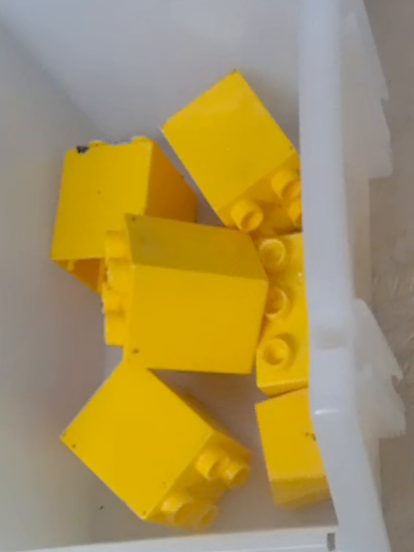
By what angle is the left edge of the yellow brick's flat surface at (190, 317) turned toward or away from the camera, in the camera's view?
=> 8 deg toward
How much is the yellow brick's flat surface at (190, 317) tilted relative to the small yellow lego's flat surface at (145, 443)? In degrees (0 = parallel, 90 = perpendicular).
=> 53 deg
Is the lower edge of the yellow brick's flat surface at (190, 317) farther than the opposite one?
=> yes
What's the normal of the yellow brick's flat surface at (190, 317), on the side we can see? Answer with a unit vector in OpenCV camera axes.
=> [0.15, 0.30, -0.94]
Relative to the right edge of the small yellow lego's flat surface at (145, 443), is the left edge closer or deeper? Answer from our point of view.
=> deeper
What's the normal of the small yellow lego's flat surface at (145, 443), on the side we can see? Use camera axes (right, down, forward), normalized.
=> [-0.39, -0.41, -0.82]
